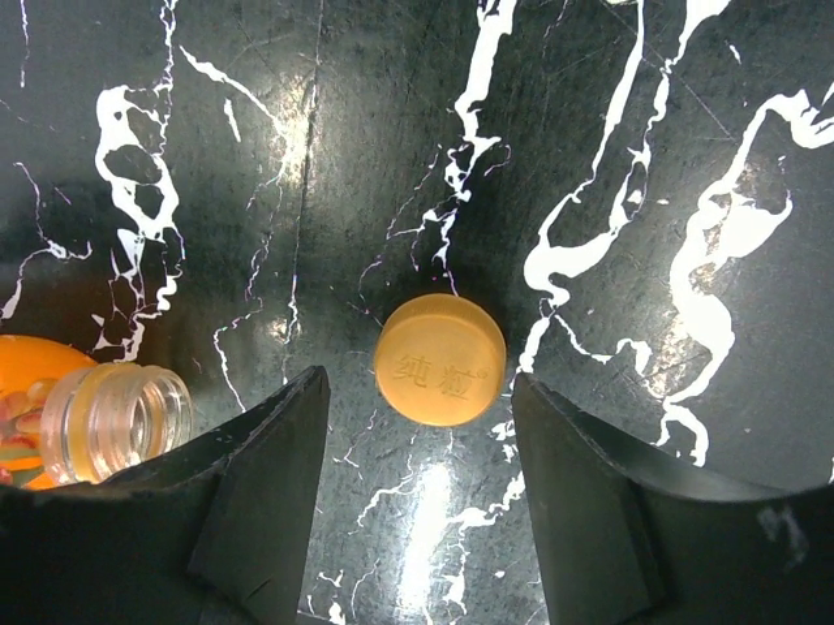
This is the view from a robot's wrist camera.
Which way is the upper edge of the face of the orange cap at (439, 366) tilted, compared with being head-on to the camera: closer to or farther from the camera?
closer
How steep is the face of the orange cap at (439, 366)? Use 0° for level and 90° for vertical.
6 degrees
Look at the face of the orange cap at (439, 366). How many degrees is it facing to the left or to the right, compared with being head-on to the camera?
7 degrees left
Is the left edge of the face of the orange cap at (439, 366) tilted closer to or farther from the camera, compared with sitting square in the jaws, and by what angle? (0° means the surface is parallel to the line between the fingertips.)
9 degrees farther
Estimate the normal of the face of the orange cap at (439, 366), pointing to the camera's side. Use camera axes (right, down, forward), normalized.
[-0.16, 0.30, -0.94]
